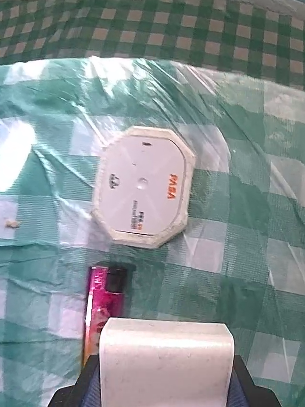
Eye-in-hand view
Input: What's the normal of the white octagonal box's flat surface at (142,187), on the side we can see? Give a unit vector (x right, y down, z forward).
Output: [-0.07, -0.16, -0.99]
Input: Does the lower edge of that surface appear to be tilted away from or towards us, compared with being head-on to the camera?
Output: Towards.
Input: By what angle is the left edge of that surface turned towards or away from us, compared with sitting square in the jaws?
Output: 2 deg away.
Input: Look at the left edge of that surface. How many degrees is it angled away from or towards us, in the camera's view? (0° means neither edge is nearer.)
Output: 6 deg away.
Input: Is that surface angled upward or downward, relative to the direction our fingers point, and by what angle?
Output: 7 deg up.
